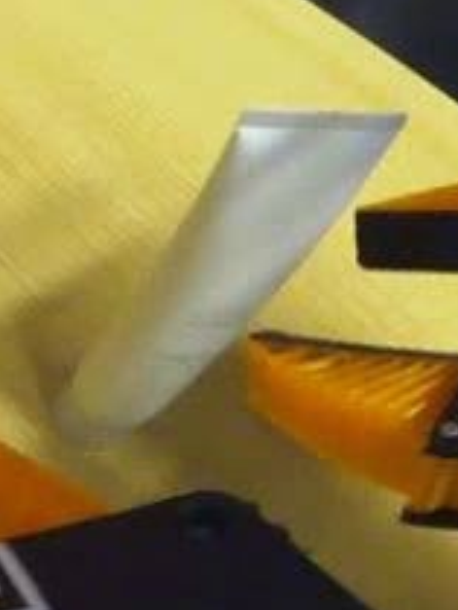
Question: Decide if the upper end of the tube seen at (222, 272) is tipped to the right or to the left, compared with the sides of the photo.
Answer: Right.

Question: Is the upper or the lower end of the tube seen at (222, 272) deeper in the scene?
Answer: Lower.

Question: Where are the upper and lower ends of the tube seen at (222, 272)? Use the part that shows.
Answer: (348, 89) and (69, 439)

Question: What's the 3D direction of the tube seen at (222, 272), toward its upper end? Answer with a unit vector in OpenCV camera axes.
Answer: (0.47, -0.60, -0.65)

